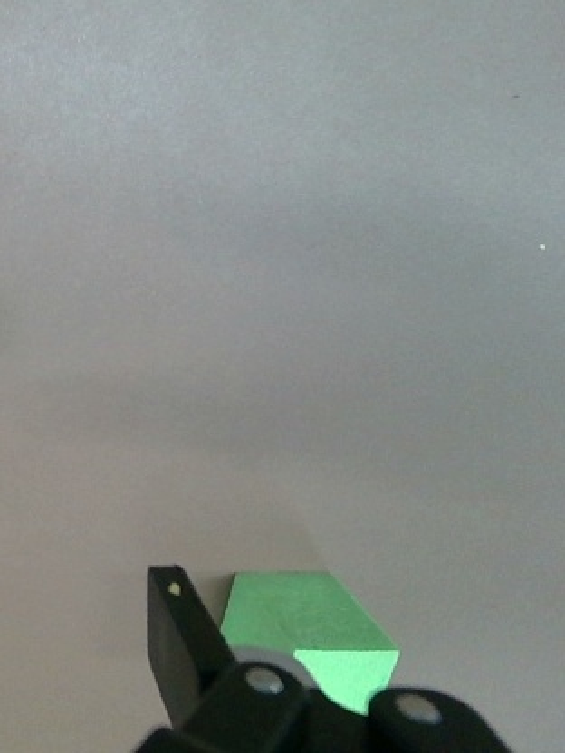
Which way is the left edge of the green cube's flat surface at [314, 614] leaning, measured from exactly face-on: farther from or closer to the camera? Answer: closer
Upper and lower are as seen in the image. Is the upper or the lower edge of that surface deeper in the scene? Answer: upper
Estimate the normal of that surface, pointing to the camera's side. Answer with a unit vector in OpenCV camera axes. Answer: (0.24, -0.92, -0.32)
